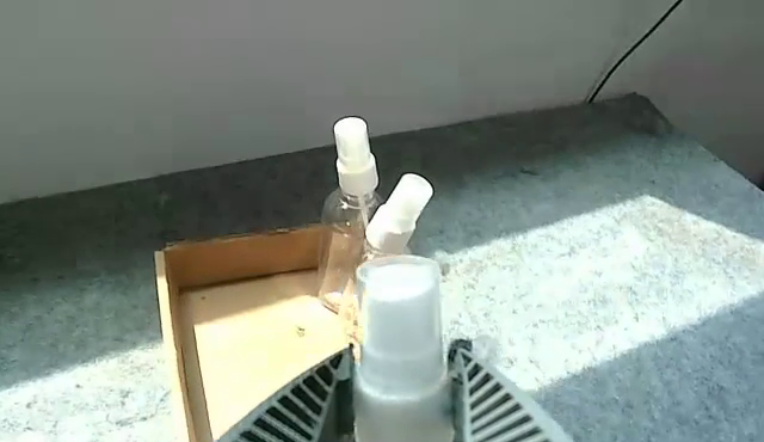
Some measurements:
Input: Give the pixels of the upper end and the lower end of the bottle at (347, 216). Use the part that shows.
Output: (365, 119) and (328, 310)
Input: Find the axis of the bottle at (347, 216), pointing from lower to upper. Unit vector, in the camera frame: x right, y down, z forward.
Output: x=0.20, y=-0.75, z=-0.63
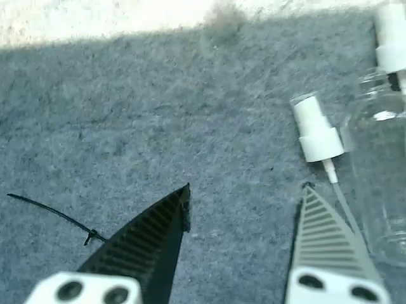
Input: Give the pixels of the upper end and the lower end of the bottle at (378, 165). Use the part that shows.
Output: (367, 70) and (388, 265)
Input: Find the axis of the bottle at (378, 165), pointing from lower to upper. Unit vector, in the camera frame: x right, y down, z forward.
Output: x=-0.21, y=-0.96, z=-0.17
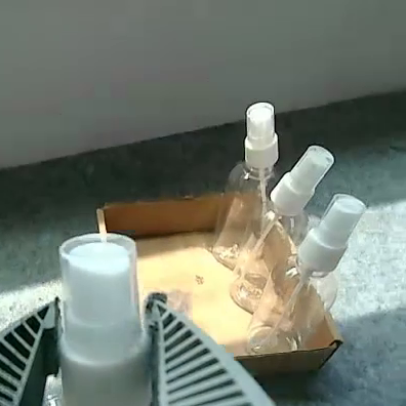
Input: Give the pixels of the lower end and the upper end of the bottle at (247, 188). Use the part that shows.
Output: (223, 266) and (272, 103)
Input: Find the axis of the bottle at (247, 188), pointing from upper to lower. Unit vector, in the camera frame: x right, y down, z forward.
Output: x=-0.16, y=0.77, z=0.62
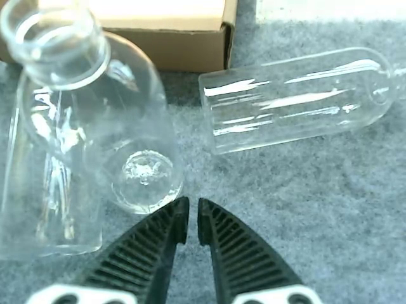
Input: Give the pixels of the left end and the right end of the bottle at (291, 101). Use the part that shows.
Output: (204, 122) and (396, 76)
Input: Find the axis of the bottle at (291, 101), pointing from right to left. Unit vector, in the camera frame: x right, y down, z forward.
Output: x=-0.97, y=0.23, z=0.00
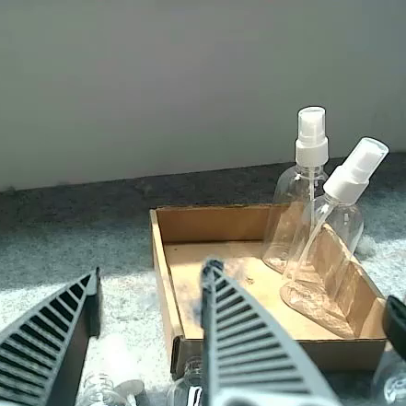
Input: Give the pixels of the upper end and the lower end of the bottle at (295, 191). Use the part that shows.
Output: (327, 108) and (266, 267)
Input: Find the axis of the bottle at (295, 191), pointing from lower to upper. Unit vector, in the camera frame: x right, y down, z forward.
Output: x=0.18, y=-0.83, z=-0.53
